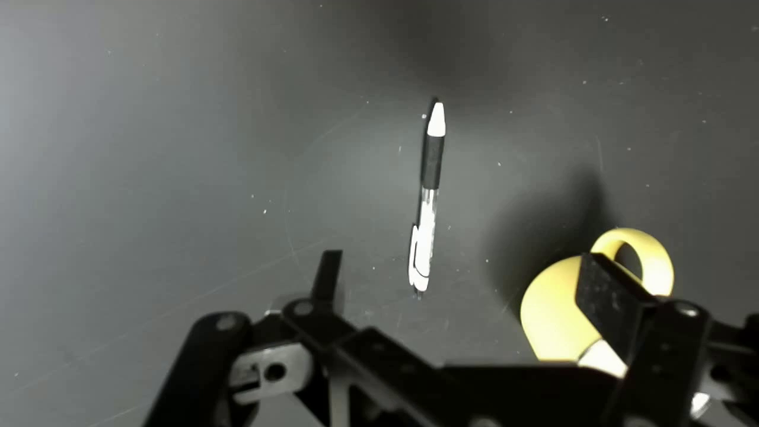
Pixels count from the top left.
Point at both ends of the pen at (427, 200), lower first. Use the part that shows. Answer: (416, 298) and (439, 100)
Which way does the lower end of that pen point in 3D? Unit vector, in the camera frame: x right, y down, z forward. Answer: [-0.07, 0.92, 0.38]
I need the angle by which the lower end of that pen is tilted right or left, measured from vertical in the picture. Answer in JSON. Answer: {"direction": "left", "degrees": 7}
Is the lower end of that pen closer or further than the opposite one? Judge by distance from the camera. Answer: further
